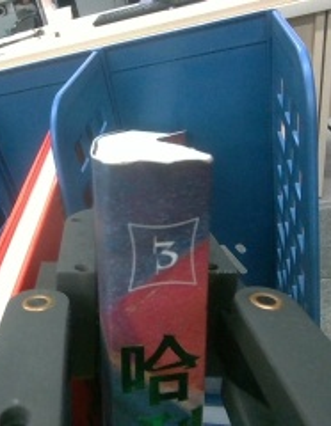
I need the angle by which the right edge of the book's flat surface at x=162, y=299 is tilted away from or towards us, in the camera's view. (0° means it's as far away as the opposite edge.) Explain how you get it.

Normal (right, down, forward): (0.21, 0.24, -0.95)
Result: 12 degrees away

